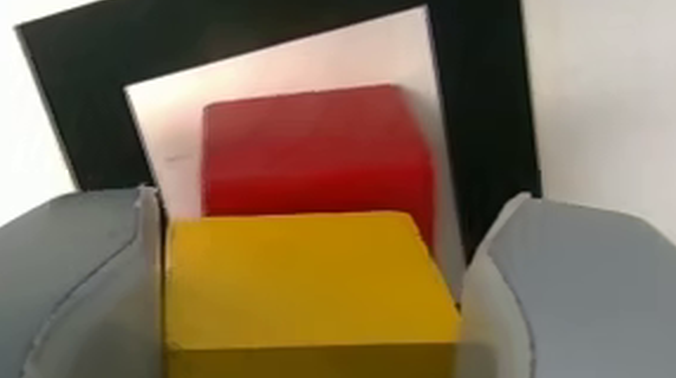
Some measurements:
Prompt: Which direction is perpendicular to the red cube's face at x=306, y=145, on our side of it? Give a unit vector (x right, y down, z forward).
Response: x=-0.04, y=-0.91, z=-0.42

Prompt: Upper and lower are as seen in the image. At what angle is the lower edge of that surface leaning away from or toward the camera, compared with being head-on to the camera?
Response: 68 degrees toward the camera

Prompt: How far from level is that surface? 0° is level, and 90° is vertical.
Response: 89 degrees

